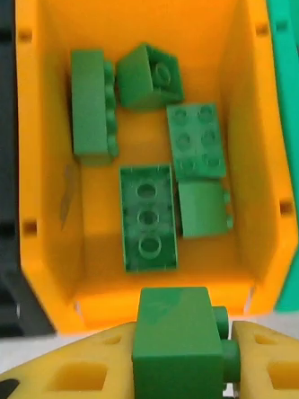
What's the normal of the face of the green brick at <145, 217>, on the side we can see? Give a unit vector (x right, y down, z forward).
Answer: x=-0.08, y=-0.12, z=-0.99
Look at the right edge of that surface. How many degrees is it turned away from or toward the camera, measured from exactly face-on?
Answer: 5 deg toward the camera
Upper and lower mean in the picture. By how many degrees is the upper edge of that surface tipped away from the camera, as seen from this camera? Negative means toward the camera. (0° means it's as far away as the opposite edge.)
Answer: 4
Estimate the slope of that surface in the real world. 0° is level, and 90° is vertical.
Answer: 4 deg
